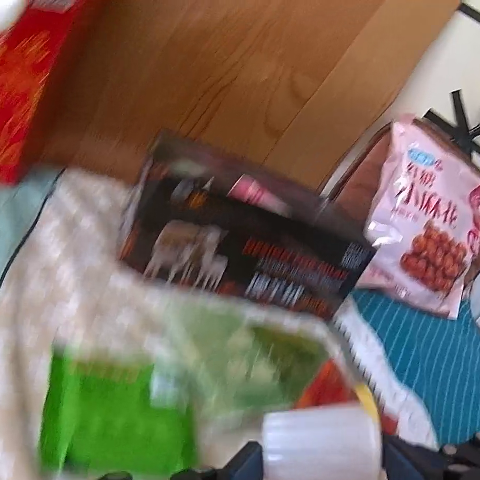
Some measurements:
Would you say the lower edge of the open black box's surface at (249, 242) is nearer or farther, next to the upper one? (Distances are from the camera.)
Farther
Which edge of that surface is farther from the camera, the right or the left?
The right edge
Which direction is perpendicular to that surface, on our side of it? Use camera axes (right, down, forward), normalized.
(0.22, 0.45, -0.86)
